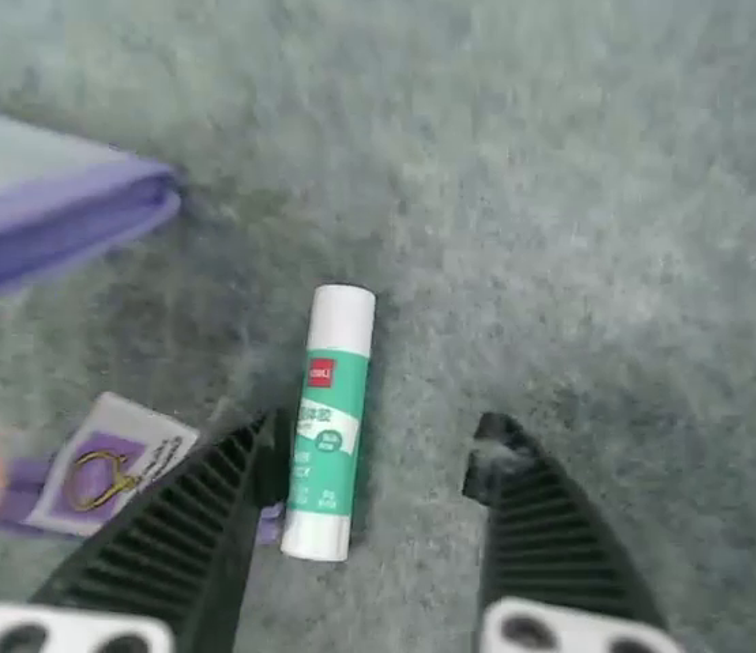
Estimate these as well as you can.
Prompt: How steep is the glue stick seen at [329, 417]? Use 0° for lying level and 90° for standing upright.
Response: 1°

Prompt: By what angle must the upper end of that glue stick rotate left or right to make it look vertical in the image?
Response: turn it 7° left

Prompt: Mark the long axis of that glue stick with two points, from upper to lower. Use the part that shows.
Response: [346, 284] and [311, 560]

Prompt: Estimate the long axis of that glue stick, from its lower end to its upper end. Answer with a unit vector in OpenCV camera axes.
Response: [0.11, -0.97, 0.24]

